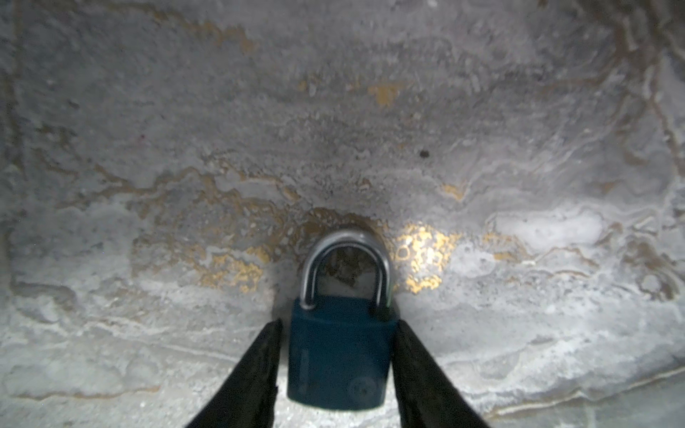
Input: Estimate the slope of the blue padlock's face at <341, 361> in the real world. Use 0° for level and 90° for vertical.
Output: 2°
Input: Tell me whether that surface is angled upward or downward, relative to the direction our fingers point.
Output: up
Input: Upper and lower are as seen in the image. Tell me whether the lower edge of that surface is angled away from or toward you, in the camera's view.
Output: away
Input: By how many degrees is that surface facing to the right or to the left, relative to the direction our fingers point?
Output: 2° left
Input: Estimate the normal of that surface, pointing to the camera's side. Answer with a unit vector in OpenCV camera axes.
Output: x=0.00, y=0.22, z=-0.97
